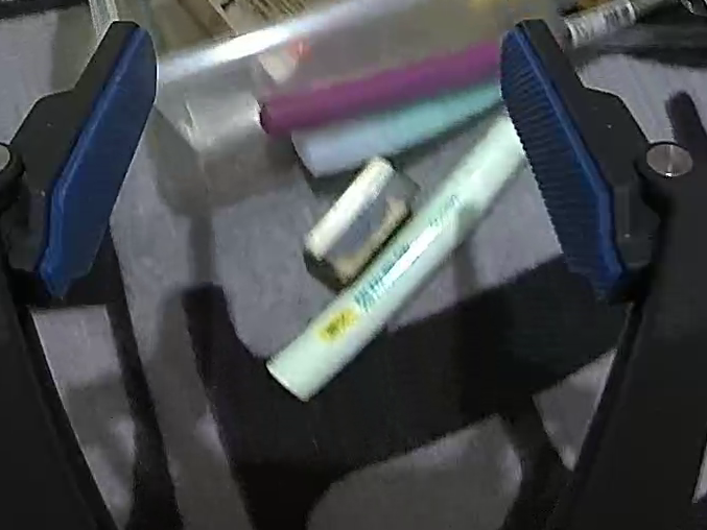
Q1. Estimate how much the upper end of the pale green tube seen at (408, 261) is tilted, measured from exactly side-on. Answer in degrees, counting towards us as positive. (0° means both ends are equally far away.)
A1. -10

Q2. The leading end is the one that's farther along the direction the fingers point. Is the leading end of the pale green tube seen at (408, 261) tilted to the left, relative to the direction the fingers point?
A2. No.

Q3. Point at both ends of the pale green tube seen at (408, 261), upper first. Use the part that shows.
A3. (520, 123) and (284, 387)

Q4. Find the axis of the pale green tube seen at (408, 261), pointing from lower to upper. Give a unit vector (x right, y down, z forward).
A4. (0.66, -0.75, 0.10)

